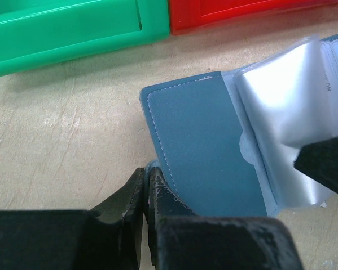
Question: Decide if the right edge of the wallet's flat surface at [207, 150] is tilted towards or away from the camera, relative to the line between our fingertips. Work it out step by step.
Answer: Normal (right, down, forward): [0.42, -0.06, -0.91]
Line between the fingertips: [1.00, 0.00, 0.05]
Result: Away

